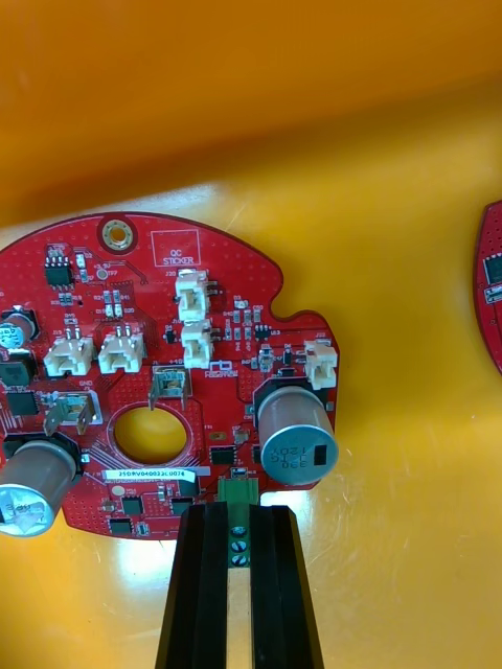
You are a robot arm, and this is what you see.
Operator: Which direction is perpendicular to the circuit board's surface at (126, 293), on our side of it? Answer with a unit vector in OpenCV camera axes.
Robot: x=0.04, y=0.37, z=-0.93
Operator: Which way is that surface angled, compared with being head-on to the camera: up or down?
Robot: down
